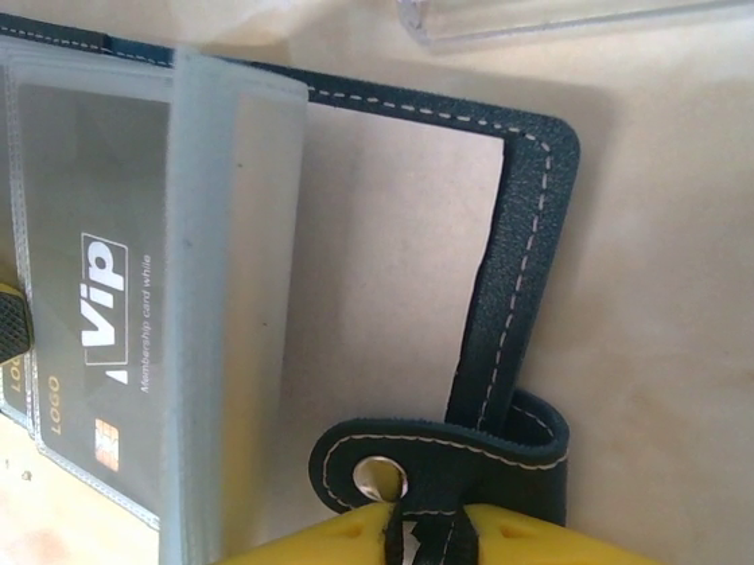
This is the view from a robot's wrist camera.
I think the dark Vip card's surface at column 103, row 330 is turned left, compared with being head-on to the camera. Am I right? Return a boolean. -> True
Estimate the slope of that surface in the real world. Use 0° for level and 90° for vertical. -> 5 degrees
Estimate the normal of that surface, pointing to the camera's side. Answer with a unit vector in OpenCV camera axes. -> (-0.58, 0.05, -0.81)
